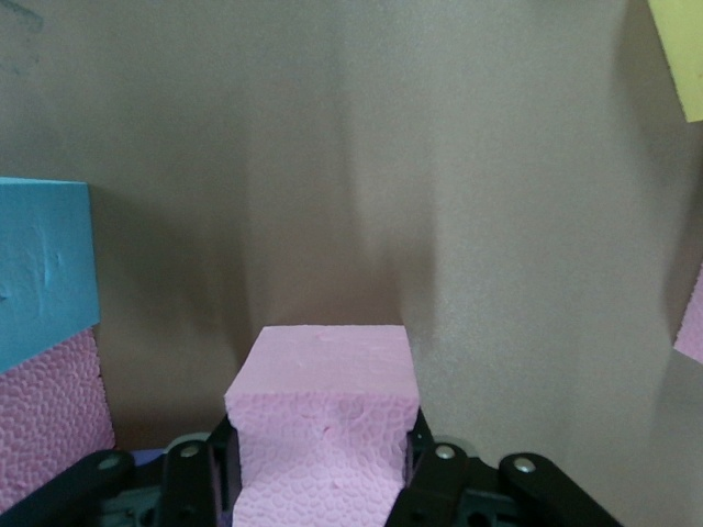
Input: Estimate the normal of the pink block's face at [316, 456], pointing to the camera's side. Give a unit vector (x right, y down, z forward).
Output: x=-0.01, y=0.17, z=-0.99
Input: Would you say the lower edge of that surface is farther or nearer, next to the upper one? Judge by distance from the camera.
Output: Farther
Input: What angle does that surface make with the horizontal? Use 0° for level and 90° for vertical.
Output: 2 degrees
